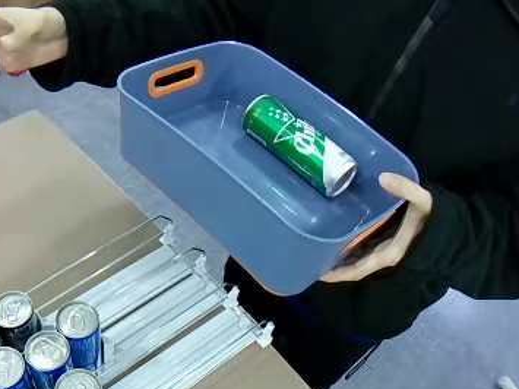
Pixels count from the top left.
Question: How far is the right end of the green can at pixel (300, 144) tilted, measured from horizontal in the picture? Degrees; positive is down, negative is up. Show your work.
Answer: Ends: right (349, 184); left (249, 106)
Result: 38

